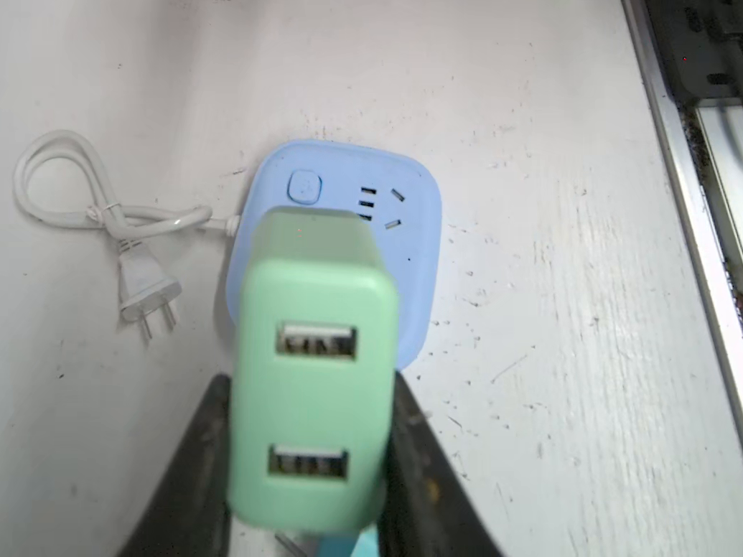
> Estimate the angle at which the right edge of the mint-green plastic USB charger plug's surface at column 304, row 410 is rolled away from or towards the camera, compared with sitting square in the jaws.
1 degree towards the camera.
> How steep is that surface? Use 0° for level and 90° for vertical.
30 degrees.
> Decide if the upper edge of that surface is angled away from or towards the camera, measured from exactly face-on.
Towards the camera.
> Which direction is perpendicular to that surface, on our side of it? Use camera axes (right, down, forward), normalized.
x=0.13, y=0.34, z=-0.93
